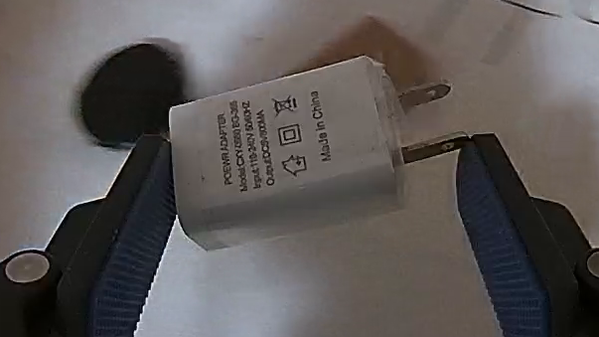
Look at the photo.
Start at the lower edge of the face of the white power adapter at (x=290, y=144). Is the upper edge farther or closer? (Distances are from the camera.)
farther
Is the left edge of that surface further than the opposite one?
yes
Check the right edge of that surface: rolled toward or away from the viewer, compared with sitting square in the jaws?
toward the viewer
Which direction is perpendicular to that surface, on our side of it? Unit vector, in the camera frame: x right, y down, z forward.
[-0.24, -0.35, -0.91]
